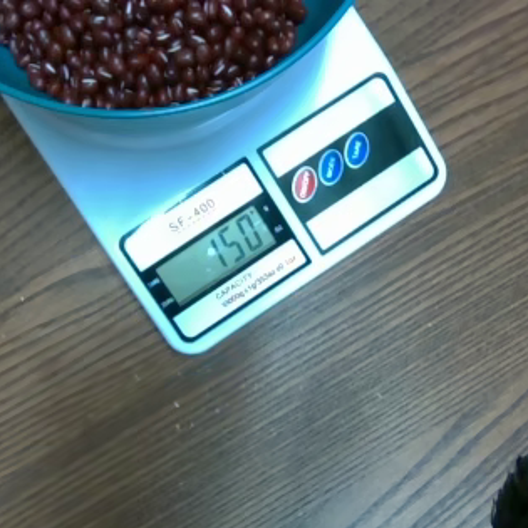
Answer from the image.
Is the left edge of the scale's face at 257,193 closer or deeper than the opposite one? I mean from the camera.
Closer.
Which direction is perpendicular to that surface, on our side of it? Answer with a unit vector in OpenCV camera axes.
[0.16, 0.04, -0.99]
